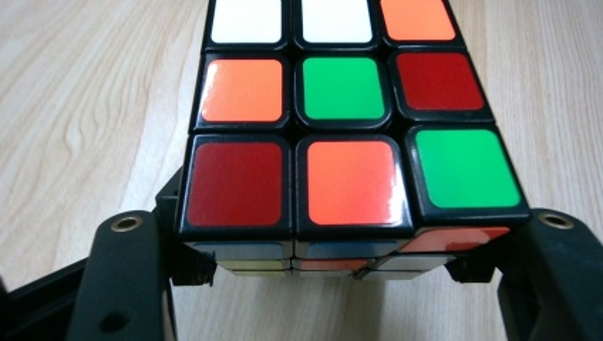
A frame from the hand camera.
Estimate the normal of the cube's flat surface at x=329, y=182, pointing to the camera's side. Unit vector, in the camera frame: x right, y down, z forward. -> x=0.00, y=-0.40, z=-0.92
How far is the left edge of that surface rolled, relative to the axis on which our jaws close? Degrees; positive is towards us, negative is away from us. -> 0
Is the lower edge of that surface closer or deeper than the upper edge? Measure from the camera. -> closer
